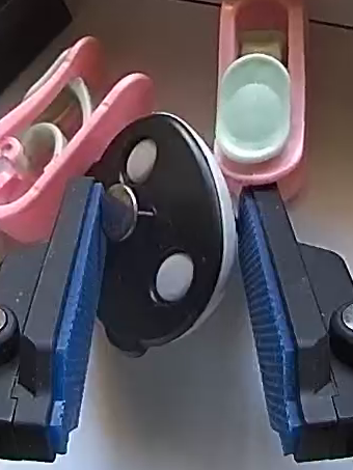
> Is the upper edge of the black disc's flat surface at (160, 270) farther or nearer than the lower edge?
nearer
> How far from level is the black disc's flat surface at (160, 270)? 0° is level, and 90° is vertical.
30 deg
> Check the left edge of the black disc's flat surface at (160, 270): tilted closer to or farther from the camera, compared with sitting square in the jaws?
farther from the camera
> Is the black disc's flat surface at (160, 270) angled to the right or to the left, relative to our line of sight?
to the left
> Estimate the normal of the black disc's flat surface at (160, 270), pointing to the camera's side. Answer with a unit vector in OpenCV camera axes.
[-0.50, 0.13, -0.85]
